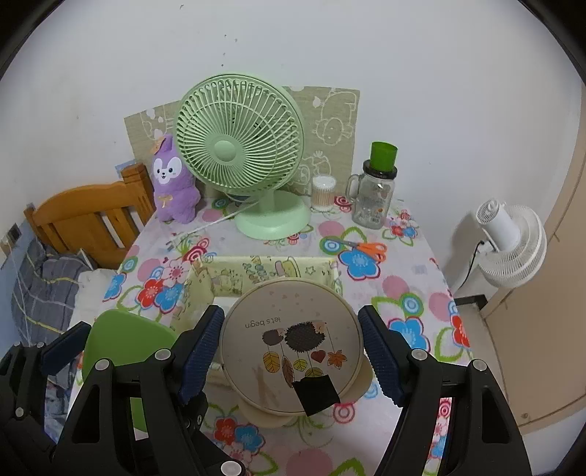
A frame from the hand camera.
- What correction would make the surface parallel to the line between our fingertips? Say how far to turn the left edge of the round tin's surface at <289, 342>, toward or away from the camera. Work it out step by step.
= Normal (right, down, forward): (-0.01, -0.56, -0.83)
Line between the fingertips: (1.00, 0.00, 0.01)
Result: turn it toward the camera by 1°
